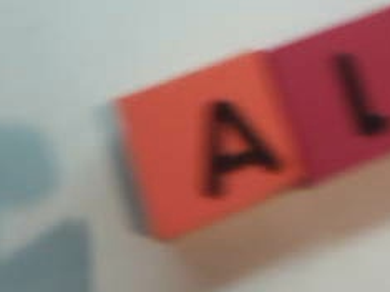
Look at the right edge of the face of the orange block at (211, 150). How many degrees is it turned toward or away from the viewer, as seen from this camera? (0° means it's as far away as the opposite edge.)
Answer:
2° toward the viewer
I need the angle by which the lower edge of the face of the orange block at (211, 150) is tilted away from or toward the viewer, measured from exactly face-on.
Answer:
3° toward the viewer
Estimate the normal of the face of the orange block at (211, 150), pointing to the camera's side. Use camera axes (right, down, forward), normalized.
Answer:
[-0.05, -0.06, -1.00]
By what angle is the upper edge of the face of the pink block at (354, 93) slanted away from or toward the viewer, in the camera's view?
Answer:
6° away from the viewer
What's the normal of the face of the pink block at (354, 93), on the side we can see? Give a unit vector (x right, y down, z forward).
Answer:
[-0.03, -0.04, -1.00]
